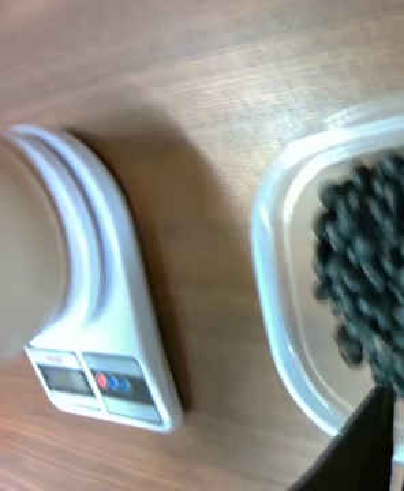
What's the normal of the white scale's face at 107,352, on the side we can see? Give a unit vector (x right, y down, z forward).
(-0.74, 0.29, -0.60)
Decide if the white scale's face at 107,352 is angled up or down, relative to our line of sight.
Down
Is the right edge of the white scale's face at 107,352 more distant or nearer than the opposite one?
Nearer
